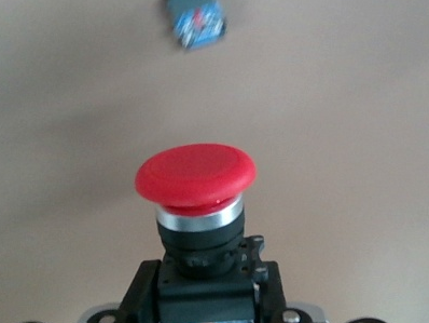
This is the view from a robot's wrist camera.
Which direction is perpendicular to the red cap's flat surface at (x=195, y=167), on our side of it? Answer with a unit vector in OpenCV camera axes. (-0.08, -0.89, -0.45)
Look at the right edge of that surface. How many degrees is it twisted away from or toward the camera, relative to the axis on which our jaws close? 3° toward.
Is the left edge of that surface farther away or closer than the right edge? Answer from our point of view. Farther away.
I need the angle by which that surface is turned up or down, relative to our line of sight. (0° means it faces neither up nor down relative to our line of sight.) 63° up.
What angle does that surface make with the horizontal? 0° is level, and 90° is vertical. 89°.
